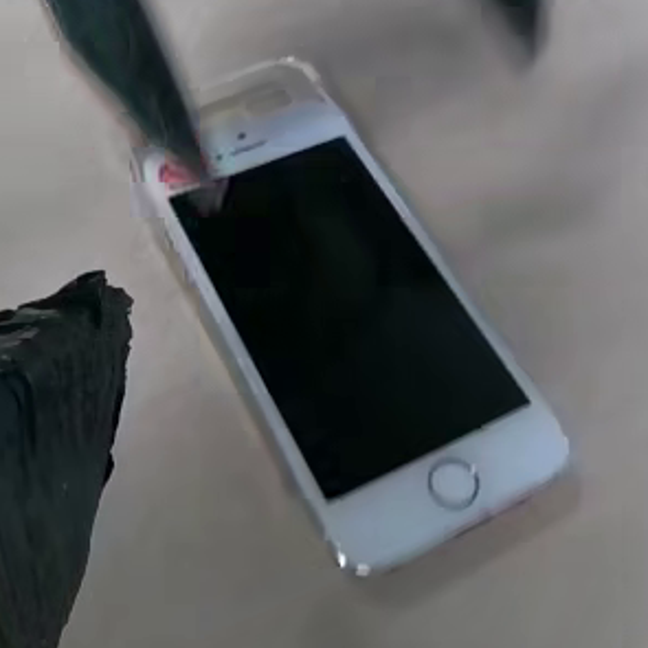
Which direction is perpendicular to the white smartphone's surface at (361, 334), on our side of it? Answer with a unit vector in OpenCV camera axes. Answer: (0.01, -0.45, -0.89)
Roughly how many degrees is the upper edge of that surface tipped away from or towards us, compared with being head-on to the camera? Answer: Away by 26 degrees
